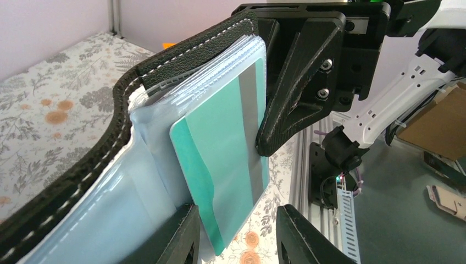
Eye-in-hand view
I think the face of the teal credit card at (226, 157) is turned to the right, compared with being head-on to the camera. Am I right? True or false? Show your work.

Normal (right, down, forward): [0.80, 0.27, -0.54]
Result: True

